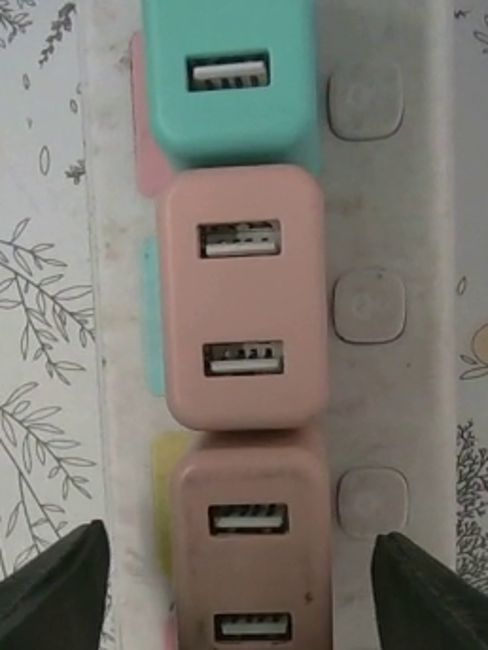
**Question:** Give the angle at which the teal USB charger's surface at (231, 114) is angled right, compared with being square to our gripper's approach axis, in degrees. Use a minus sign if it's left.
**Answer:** -7

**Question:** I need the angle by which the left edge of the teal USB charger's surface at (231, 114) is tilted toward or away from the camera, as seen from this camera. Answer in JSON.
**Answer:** {"direction": "away", "degrees": 7}

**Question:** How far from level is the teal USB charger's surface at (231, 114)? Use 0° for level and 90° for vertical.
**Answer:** 1°.

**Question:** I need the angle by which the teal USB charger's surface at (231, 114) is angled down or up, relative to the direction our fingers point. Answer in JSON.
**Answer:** {"direction": "up", "degrees": 42}

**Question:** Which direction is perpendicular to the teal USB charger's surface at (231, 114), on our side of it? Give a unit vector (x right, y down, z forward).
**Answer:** x=-0.10, y=-0.03, z=-0.99

